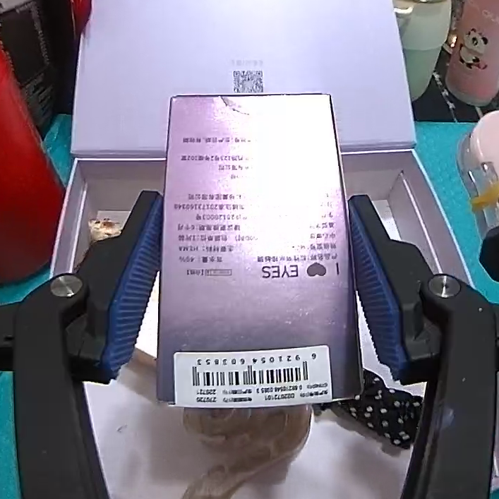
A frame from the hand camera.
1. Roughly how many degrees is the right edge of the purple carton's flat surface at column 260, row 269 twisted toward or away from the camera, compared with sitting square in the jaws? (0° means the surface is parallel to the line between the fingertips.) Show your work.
Normal (right, down, forward): (0.03, -0.24, -0.97)
Line between the fingertips: (1.00, 0.00, 0.01)
Result: away by 1°
